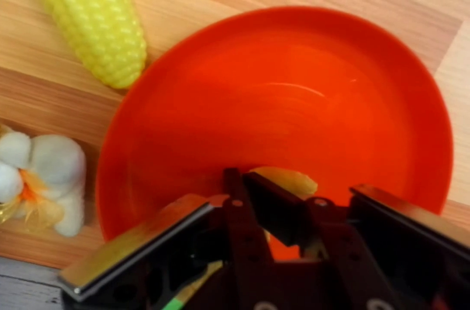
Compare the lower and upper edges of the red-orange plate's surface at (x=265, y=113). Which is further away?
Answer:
the lower edge
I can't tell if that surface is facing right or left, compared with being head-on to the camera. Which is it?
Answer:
right
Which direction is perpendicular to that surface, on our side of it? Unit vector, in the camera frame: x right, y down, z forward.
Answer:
[0.19, 0.32, -0.93]
